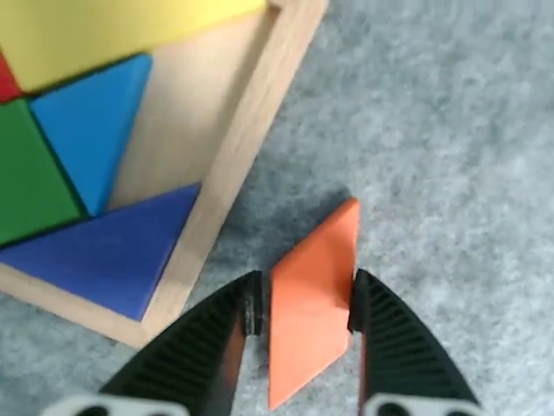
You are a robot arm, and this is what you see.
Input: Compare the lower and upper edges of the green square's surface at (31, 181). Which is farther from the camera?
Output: The lower edge
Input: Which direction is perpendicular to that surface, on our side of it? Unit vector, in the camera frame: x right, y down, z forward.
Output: (-0.04, 0.26, -0.97)
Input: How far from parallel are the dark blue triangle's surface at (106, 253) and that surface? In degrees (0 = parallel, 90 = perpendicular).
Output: 1 degree
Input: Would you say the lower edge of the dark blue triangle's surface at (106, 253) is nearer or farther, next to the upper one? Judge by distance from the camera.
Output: Farther
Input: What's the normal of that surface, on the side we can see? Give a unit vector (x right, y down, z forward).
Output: (-0.02, 0.27, -0.96)
